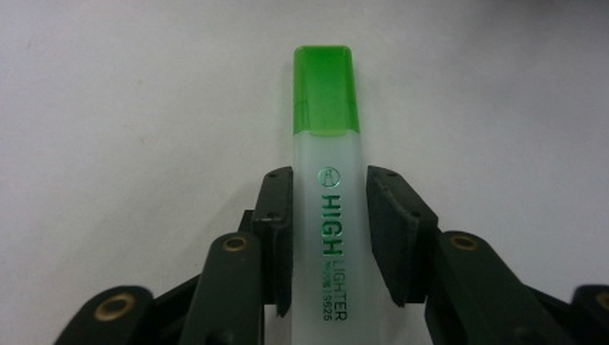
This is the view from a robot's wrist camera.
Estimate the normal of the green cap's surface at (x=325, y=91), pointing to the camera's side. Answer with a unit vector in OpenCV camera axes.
x=-0.03, y=-0.36, z=-0.93
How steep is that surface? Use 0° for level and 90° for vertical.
2 degrees
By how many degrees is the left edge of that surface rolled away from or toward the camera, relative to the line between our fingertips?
2 degrees away from the camera
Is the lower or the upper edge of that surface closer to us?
The lower edge
